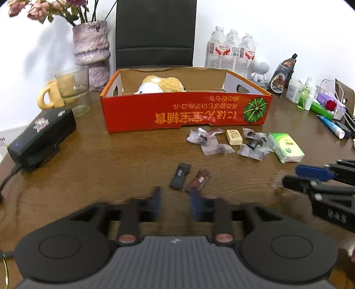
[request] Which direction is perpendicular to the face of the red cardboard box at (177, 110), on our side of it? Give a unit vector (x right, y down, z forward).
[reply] x=0.19, y=0.63, z=-0.75
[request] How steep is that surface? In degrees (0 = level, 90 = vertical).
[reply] 88°
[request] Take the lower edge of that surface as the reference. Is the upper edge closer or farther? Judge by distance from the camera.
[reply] closer
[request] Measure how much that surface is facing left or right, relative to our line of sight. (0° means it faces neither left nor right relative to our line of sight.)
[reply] right by 12°
